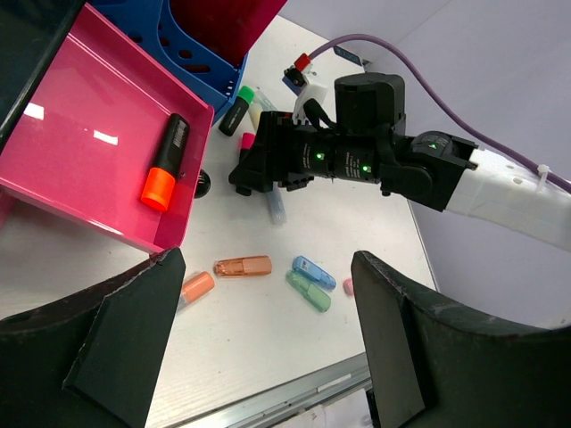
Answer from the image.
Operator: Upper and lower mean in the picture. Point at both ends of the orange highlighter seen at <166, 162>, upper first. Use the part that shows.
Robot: <181, 115> and <152, 208>
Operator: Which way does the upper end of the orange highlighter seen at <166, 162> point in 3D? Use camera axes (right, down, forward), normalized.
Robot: (0.07, -0.85, 0.52)
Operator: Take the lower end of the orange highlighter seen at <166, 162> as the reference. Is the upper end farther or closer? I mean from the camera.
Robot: farther
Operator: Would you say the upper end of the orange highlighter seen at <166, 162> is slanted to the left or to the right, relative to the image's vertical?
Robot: right
